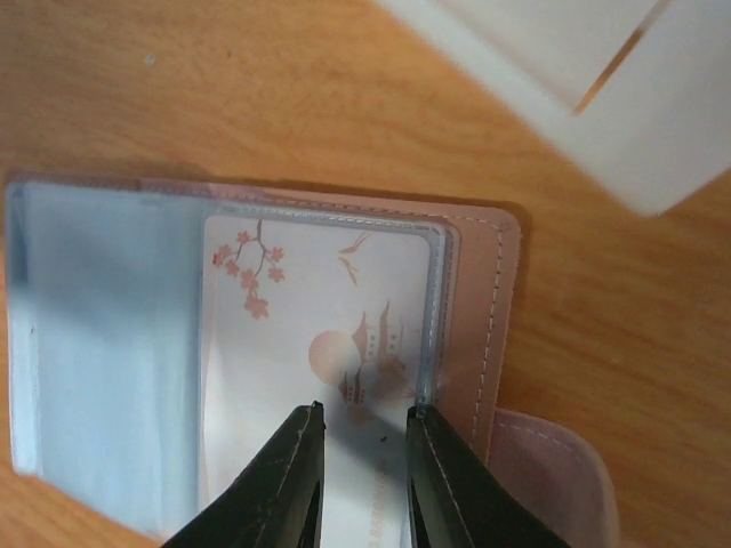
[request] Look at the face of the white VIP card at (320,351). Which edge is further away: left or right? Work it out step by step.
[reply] Normal (right, down, forward): [-0.34, 0.10, -0.94]
Result: The left edge.
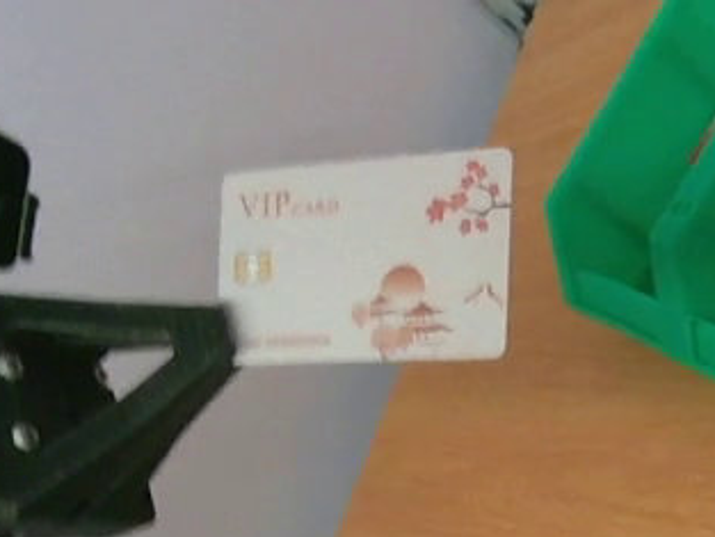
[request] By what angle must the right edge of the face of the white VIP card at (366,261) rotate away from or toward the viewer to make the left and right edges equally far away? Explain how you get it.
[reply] Normal (right, down, forward): [-0.44, -0.28, -0.85]
Result: Turn it 27 deg away from the viewer.
